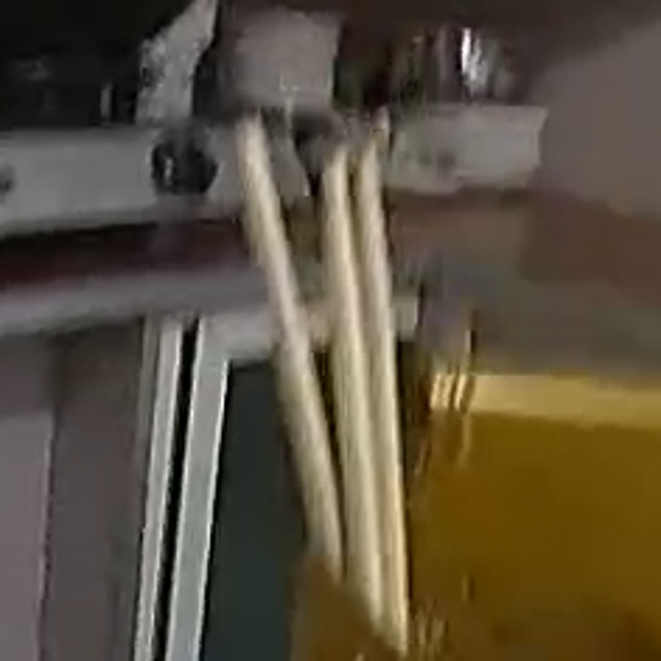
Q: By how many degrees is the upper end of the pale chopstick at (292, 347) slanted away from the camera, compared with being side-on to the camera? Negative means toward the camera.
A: 1
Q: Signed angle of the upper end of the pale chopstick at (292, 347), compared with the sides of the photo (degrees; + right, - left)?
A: -11
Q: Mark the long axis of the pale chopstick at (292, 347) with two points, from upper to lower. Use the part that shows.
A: (245, 121) and (336, 576)
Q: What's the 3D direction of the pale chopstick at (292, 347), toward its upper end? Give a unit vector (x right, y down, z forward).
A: [-0.18, -0.98, 0.02]
